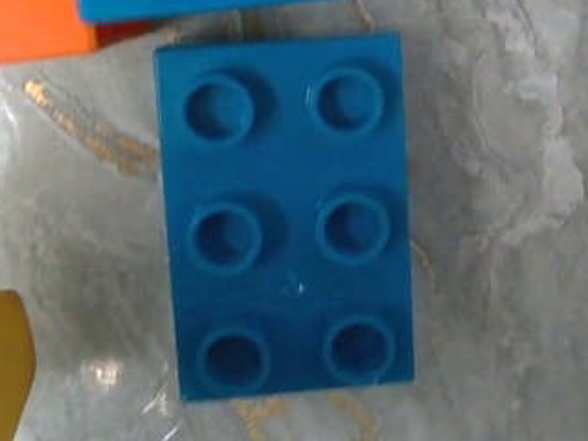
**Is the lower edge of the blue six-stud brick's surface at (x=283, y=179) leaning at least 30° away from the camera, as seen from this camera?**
No

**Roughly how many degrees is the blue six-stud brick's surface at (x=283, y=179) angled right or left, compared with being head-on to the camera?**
1° left

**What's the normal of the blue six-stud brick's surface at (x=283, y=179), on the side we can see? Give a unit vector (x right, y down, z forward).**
(0.00, 0.31, -0.95)

